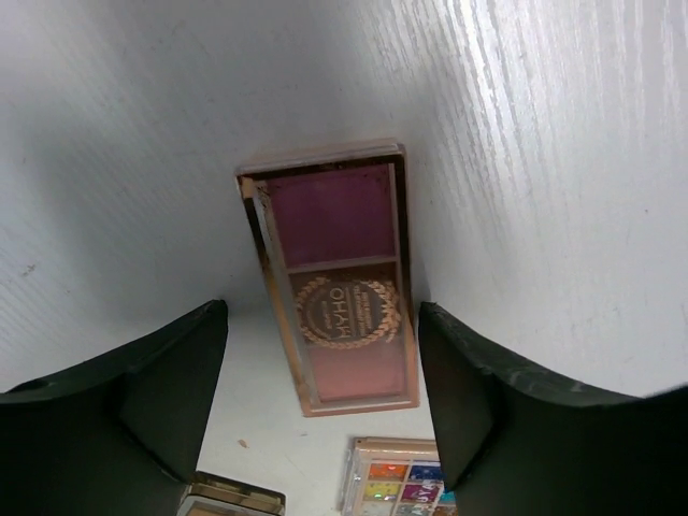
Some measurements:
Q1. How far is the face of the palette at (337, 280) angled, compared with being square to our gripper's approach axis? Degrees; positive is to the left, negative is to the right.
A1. -1

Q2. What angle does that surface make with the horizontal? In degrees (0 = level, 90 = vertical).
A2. 1 deg

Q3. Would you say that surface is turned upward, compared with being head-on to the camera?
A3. no

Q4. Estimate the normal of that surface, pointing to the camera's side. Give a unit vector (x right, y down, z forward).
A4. [0.02, 0.52, -0.85]

